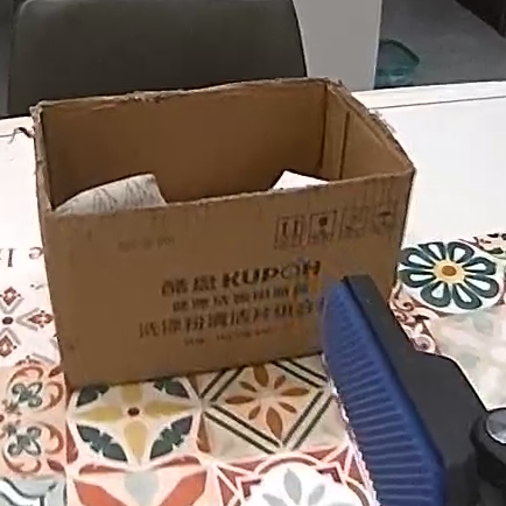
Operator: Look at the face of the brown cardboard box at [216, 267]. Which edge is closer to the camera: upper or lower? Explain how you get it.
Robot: Normal (right, down, forward): [0.26, 0.62, -0.74]
Result: Upper
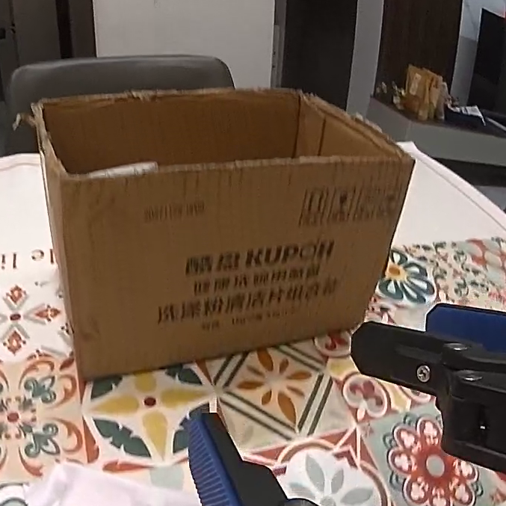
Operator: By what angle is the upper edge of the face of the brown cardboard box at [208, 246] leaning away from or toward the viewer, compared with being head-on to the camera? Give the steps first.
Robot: Normal (right, down, forward): [0.41, 0.57, -0.71]
Result: Toward by 37 degrees
